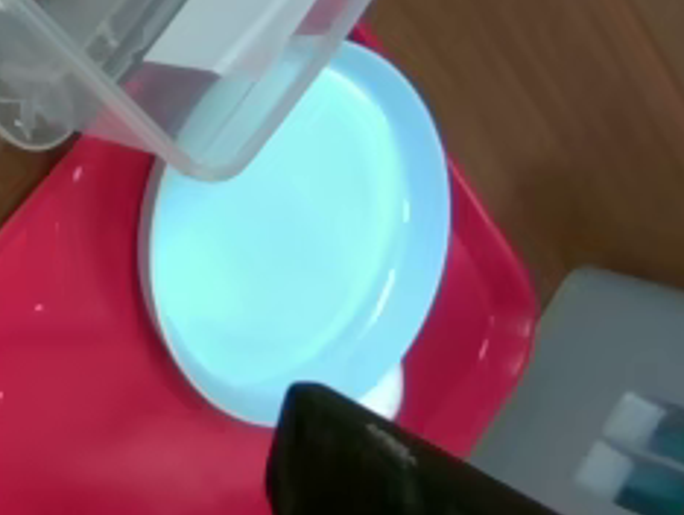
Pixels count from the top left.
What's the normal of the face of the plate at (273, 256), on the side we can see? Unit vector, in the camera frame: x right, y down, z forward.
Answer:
[0.74, 0.20, -0.64]
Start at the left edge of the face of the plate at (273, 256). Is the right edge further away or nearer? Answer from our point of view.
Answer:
further away
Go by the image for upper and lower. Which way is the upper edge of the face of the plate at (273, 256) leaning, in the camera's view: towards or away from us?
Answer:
towards us
